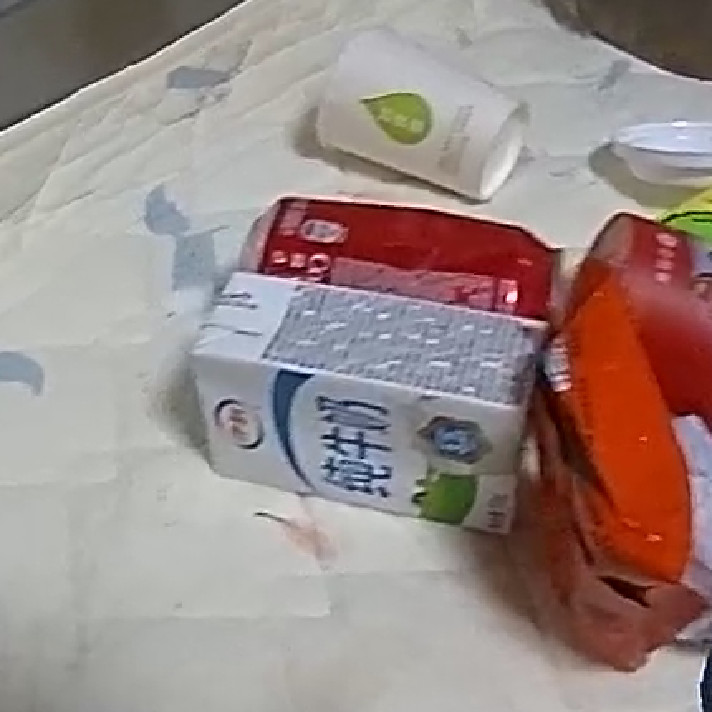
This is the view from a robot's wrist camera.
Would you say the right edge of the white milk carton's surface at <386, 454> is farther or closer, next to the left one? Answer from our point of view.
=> Closer.
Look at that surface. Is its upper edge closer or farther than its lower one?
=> Closer.
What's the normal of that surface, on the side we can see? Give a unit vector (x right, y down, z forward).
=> x=-0.28, y=0.68, z=-0.68
